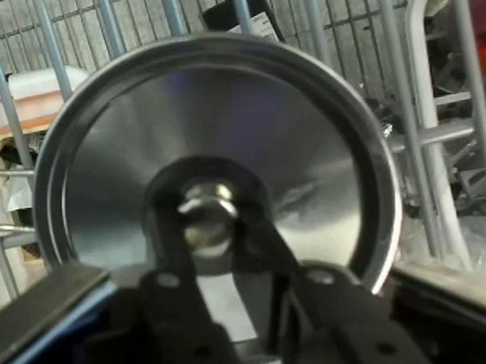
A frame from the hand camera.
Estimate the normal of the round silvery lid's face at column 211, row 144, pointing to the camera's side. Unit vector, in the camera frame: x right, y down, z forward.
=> (0.13, 0.17, -0.98)
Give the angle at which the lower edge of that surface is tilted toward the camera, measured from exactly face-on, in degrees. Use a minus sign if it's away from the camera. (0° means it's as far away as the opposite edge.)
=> -7
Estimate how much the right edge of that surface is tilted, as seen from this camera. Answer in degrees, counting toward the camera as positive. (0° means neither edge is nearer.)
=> -5
